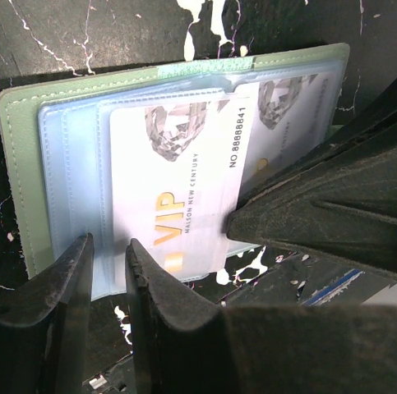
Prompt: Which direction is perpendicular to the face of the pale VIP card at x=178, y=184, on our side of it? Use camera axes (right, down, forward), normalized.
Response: x=0.43, y=0.45, z=-0.78

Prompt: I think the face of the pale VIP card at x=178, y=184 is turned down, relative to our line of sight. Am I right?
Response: yep

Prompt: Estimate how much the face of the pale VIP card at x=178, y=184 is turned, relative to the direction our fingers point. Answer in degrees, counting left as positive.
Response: -14

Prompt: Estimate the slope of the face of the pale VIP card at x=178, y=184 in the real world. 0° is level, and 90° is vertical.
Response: 11°

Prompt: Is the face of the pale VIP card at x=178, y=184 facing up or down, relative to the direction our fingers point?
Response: up

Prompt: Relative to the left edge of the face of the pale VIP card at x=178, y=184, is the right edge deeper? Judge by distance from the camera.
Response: yep

